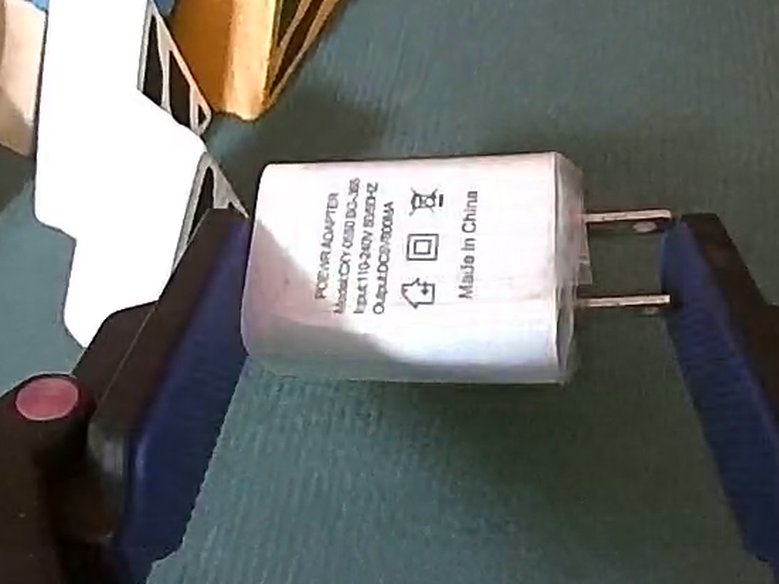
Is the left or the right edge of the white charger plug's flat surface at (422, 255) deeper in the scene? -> Left
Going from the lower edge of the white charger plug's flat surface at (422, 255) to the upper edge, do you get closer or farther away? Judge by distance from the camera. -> Farther away
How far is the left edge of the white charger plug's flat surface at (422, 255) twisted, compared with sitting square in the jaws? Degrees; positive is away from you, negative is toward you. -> 10
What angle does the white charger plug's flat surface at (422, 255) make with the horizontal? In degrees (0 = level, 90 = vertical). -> 10°
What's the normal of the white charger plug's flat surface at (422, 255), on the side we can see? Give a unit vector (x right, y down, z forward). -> [-0.23, -0.29, -0.93]
